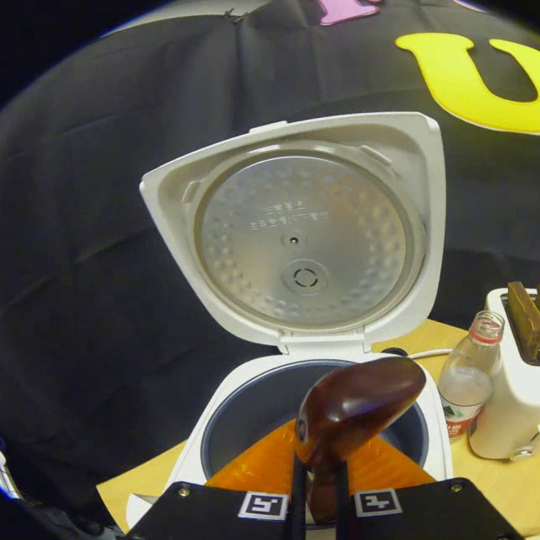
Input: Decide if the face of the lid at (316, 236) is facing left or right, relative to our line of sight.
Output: Left
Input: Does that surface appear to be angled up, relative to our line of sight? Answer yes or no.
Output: No
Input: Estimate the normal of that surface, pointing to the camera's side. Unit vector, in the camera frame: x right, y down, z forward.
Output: (-0.32, 0.52, -0.79)
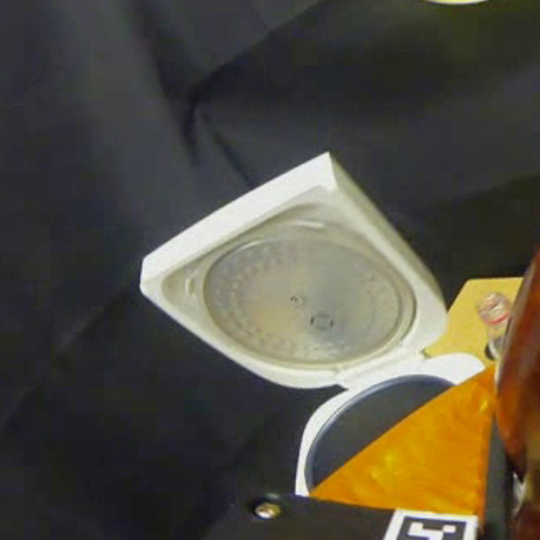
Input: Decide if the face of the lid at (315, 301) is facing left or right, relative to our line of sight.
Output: Left
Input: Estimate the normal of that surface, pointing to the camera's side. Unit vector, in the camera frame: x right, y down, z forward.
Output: (-0.20, 0.68, -0.70)
